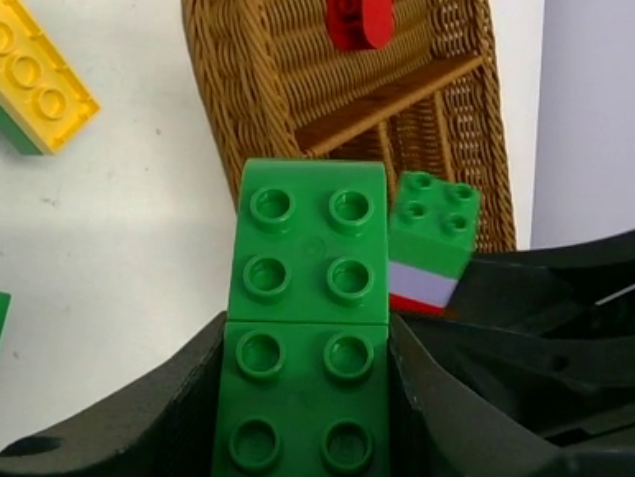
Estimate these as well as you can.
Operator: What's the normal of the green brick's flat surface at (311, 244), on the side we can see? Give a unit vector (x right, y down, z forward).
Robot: x=-0.01, y=-0.45, z=-0.89
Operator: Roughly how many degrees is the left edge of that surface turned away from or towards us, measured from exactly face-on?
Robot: 1 deg away
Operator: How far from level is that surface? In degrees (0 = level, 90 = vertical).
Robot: 58 deg
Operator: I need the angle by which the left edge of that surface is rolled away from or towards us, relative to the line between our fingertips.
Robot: 1 deg towards
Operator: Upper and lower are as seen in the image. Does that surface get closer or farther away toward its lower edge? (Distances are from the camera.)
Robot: closer
